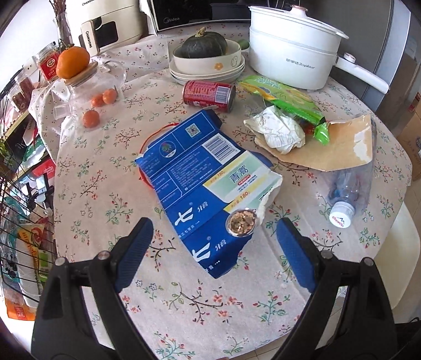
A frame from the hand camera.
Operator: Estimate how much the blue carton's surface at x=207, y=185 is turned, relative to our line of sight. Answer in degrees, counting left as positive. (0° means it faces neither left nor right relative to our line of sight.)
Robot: 14
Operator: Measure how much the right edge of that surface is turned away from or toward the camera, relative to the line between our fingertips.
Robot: 11° toward the camera.
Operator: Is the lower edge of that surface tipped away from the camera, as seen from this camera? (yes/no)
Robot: No.
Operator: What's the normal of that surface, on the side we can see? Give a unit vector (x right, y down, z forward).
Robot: x=-0.19, y=-0.49, z=-0.85
